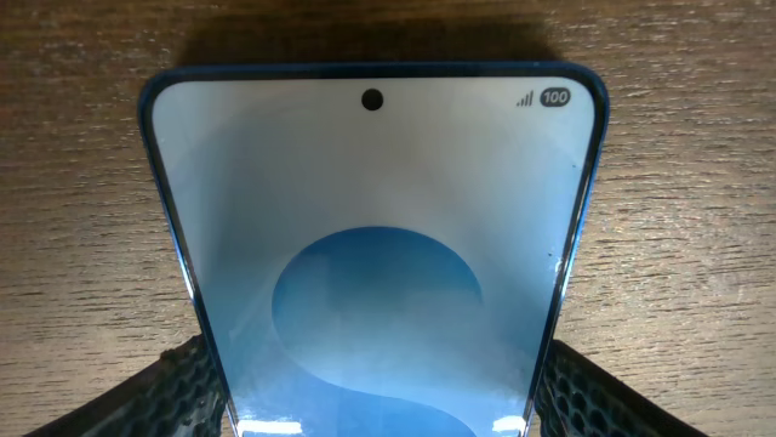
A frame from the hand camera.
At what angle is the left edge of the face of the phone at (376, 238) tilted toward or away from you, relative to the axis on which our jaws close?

1 degree toward me

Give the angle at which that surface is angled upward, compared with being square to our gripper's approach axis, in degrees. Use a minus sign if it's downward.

-2

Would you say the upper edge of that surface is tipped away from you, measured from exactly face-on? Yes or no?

no

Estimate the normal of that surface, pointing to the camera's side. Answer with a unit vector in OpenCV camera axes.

(0.02, 0.47, -0.88)

